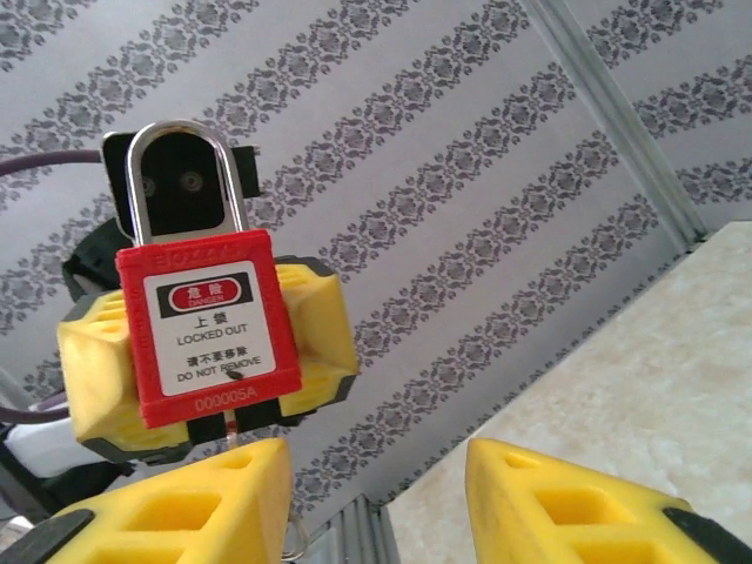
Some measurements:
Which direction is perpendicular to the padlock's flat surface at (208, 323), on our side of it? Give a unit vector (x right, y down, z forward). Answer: x=0.28, y=-0.24, z=-0.93
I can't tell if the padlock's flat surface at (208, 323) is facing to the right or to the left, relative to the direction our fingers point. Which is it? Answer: To the right.
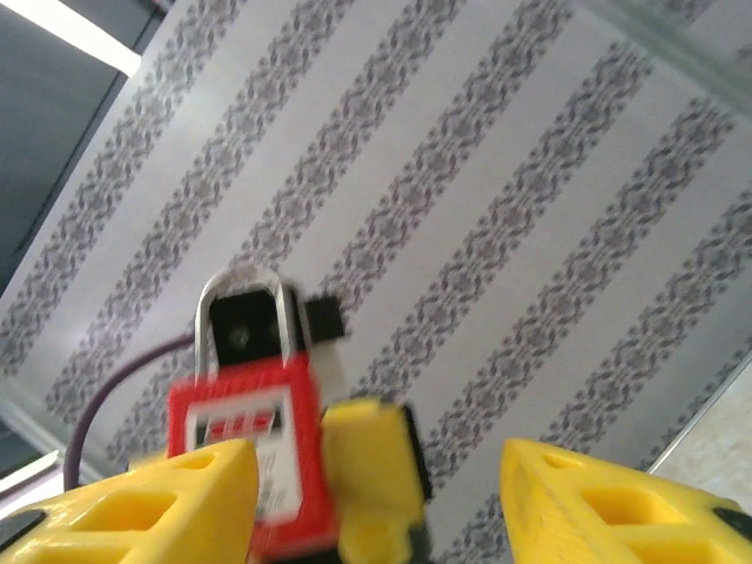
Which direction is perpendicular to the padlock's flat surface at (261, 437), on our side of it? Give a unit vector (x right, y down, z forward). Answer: x=-0.05, y=-0.54, z=-0.84
